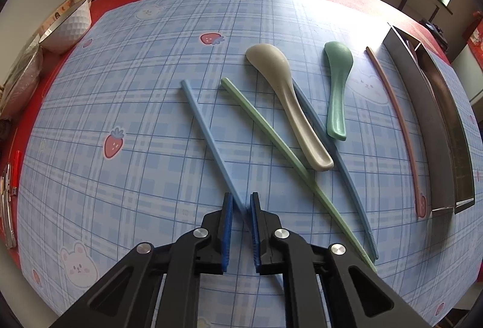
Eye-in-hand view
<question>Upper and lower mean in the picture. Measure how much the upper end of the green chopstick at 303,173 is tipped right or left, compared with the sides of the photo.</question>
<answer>left by 38°</answer>
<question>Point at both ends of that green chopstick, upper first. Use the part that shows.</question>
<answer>221,78 and 374,272</answer>
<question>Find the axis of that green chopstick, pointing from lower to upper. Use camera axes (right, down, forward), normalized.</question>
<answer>x=-0.59, y=-0.78, z=0.22</answer>
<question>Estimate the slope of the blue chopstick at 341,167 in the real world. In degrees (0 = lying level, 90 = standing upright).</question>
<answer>0°</answer>
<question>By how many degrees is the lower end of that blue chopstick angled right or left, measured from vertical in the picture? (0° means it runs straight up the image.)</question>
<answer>right by 26°</answer>
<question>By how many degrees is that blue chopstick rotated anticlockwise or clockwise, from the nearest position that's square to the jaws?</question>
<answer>anticlockwise by 28°</answer>
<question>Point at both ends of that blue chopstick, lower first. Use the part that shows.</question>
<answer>377,258 and 289,81</answer>
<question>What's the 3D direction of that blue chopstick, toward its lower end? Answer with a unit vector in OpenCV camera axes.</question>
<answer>x=0.40, y=0.89, z=-0.24</answer>
